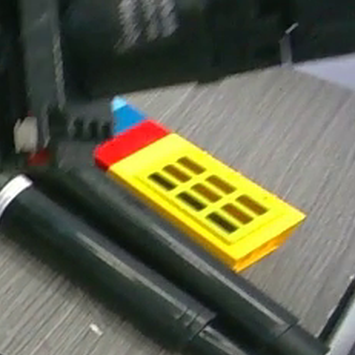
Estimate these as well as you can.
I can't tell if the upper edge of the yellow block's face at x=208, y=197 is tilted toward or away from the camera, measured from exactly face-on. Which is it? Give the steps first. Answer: Normal (right, down, forward): x=0.37, y=-0.68, z=-0.63
Result: Away.
